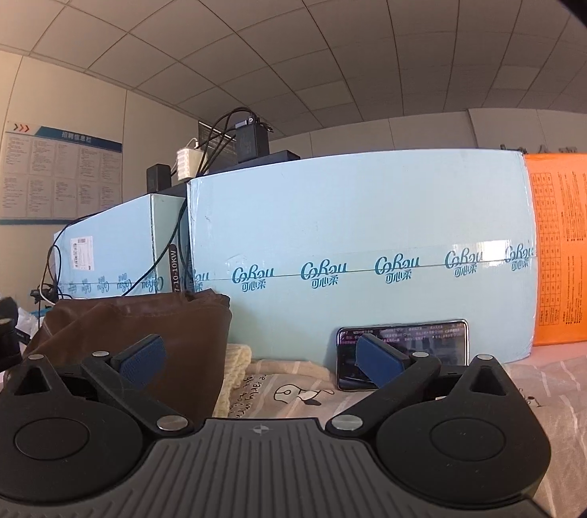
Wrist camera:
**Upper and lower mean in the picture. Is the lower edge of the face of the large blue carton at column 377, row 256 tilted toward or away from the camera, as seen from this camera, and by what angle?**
0°

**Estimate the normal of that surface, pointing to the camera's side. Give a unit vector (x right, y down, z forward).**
x=-0.18, y=0.01, z=-0.98

